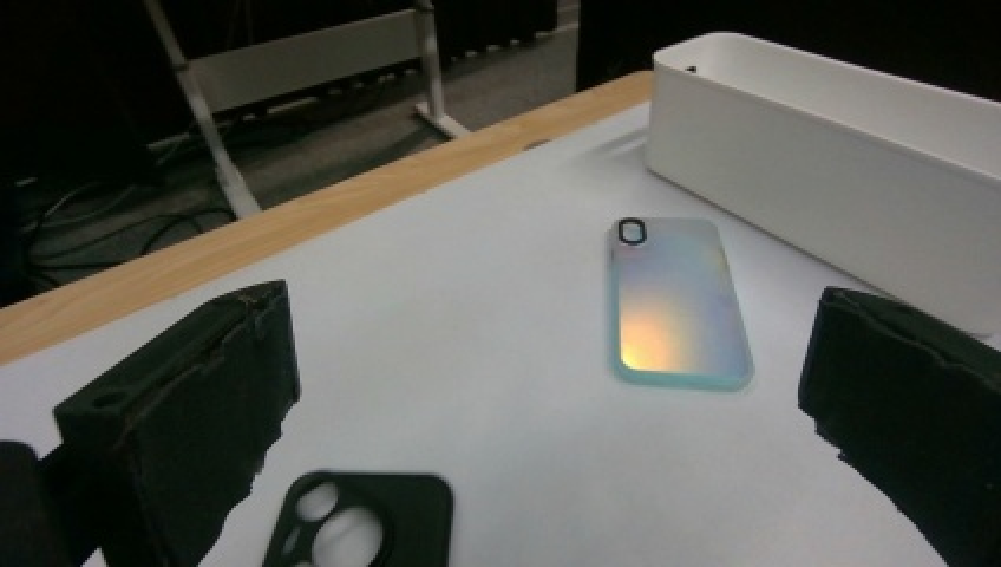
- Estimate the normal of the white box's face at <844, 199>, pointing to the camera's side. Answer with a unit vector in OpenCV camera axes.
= (-0.80, 0.46, -0.38)
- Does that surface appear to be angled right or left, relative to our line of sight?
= left
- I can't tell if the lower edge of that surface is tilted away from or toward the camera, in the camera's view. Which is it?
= away from the camera
